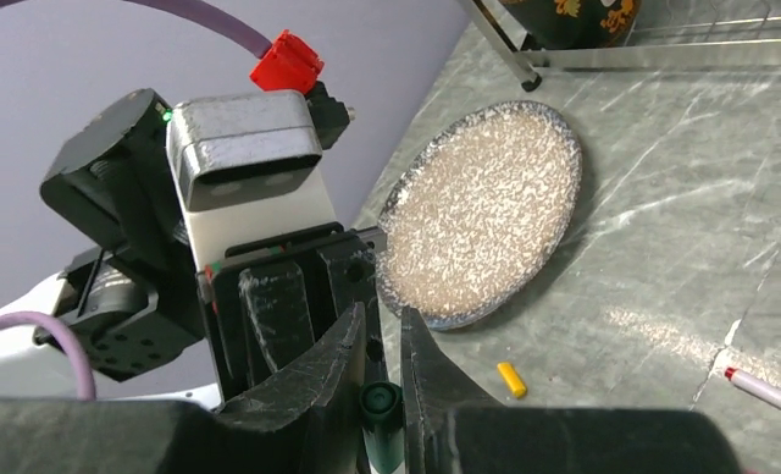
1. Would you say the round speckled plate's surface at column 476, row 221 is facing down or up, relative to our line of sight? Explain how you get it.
Normal (right, down, forward): (-0.70, -0.43, -0.57)
Result: up
